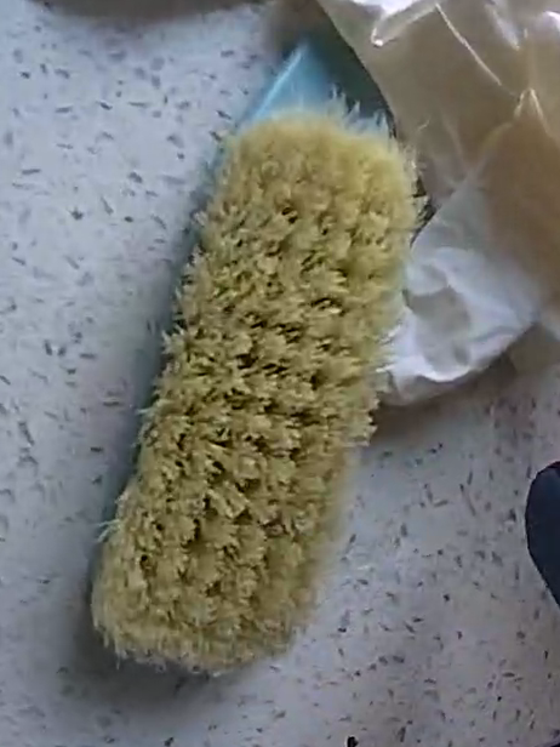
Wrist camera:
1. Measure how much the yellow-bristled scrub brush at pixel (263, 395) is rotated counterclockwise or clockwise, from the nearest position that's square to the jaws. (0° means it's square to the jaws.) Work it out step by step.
Ends: upper (329, 110); lower (187, 676)
Axis, lower to upper (right, down, forward): [0.23, -0.97, 0.06]
Fingers: [-0.10, -0.43, 0.90]
Result: CW by 16 degrees
